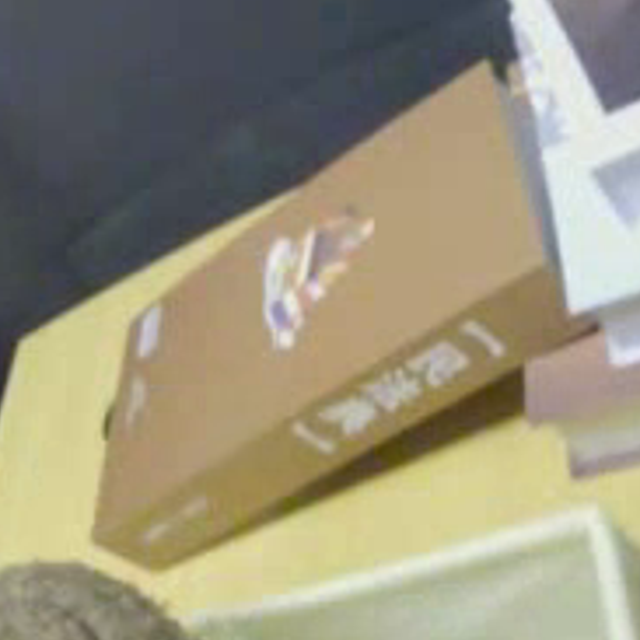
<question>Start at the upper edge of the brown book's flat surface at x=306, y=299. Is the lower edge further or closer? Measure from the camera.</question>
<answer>closer</answer>
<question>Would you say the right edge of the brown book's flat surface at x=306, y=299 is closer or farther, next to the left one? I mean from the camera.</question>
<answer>closer</answer>
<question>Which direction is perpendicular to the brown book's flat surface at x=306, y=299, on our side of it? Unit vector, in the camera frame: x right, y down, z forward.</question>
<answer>x=-0.71, y=-0.52, z=-0.47</answer>
